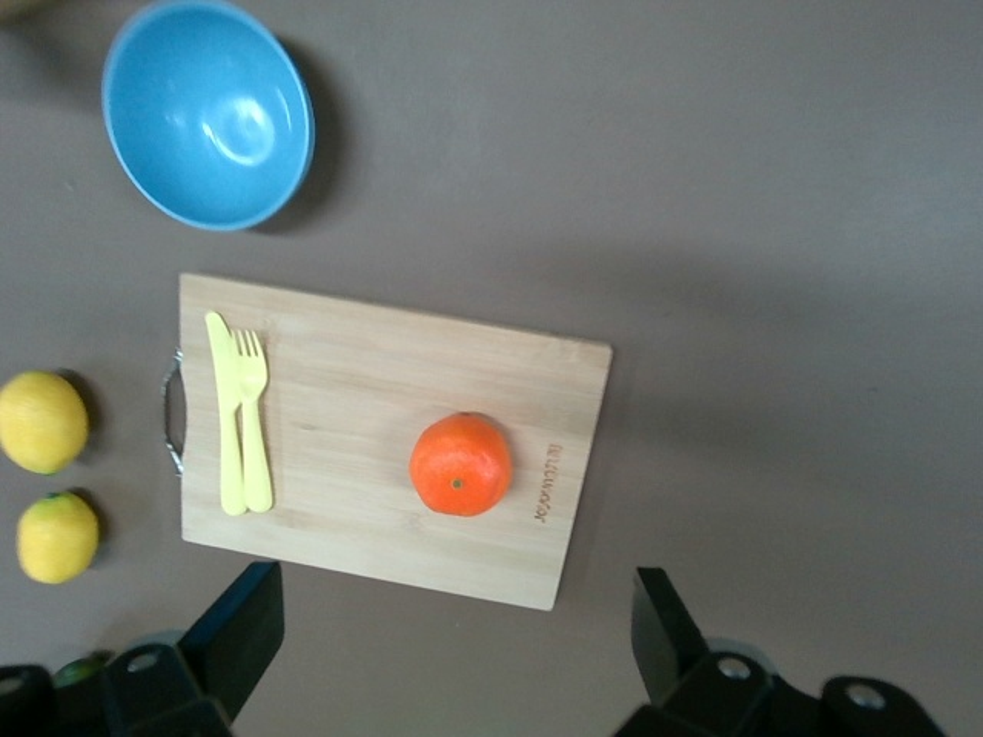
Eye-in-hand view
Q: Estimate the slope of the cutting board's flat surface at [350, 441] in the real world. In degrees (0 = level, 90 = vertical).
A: 1°.
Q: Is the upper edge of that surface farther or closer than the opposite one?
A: Closer.
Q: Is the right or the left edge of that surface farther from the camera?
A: Left.
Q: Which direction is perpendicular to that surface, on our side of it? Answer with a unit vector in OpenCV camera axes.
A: (-0.08, 0.29, -0.95)
